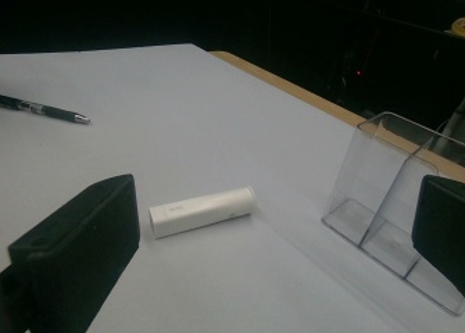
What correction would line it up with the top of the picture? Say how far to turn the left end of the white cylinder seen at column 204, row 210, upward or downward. Turn it upward by 15°
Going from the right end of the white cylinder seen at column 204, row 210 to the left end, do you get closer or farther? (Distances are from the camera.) Closer
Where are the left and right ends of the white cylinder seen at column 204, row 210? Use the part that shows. column 151, row 225 and column 254, row 196
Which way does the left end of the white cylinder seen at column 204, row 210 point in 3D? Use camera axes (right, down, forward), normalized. [-0.90, 0.20, -0.39]
